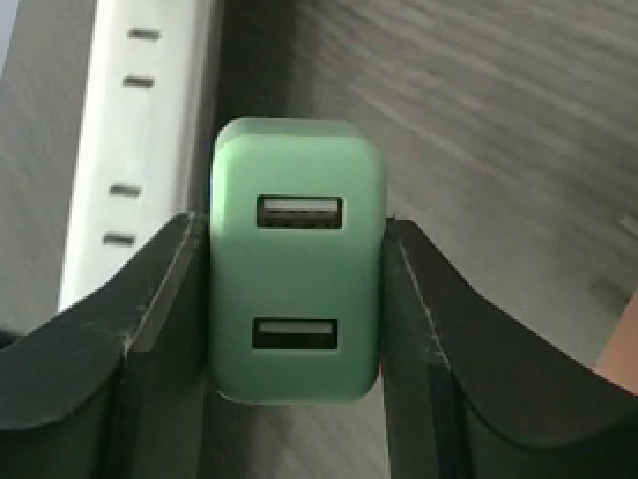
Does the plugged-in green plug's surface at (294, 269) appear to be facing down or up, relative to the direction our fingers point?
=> Up.
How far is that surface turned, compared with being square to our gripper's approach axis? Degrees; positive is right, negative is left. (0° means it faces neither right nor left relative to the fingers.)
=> 4
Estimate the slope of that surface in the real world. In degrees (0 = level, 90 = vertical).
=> 61 degrees.
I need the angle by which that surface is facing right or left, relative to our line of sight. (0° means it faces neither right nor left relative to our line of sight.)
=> 2 degrees right.
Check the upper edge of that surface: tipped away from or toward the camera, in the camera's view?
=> Toward.
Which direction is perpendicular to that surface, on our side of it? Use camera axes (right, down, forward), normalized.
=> (0.06, 0.20, -0.98)
